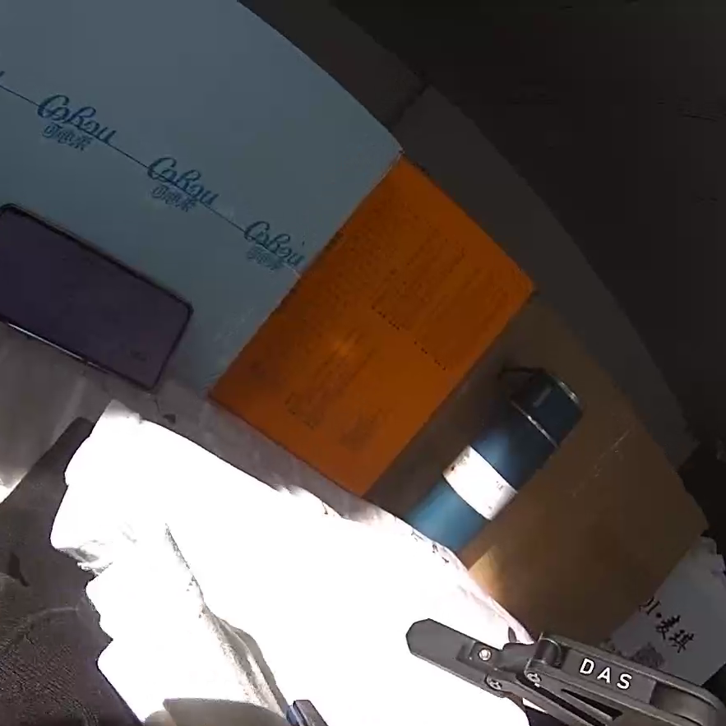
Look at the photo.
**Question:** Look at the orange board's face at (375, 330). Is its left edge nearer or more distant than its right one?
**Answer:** Nearer.

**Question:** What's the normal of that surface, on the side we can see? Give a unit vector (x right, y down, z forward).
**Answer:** [0.25, 0.21, -0.95]

